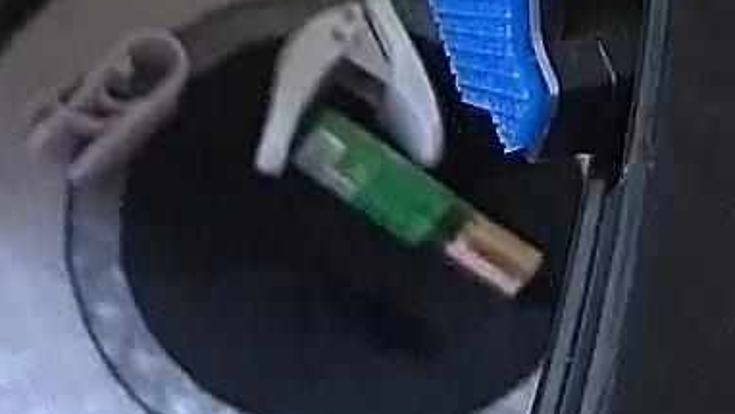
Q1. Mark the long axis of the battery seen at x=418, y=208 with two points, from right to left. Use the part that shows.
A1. x=534, y=283 and x=305, y=129

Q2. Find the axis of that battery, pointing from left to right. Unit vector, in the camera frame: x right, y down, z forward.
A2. x=0.79, y=0.62, z=0.03

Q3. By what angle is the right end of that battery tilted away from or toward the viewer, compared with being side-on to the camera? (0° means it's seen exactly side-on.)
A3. away from the viewer by 4 degrees

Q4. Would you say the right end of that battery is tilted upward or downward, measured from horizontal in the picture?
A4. downward

